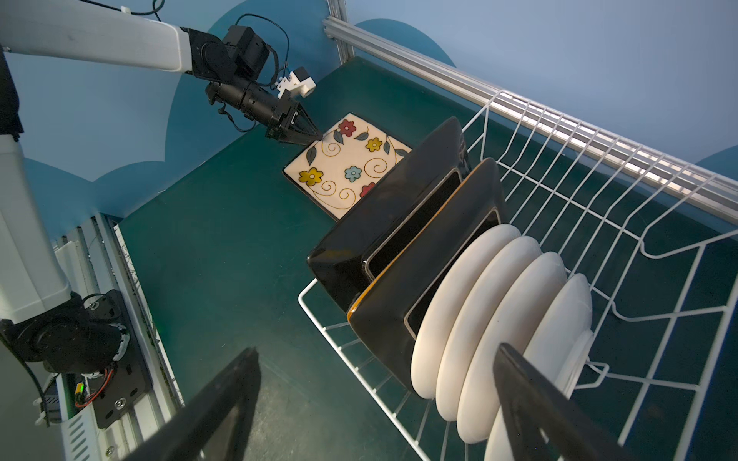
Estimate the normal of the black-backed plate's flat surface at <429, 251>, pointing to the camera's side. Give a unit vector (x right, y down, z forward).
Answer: x=0.39, y=0.09, z=-0.92
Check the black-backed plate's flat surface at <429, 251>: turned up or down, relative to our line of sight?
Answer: down
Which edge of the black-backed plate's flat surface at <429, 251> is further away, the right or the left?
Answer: right
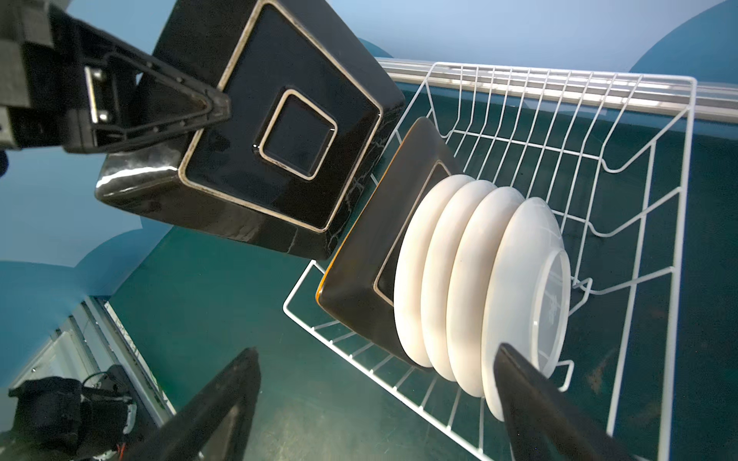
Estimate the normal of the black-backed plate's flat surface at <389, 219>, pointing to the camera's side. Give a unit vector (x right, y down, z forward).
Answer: x=0.39, y=-0.07, z=-0.92
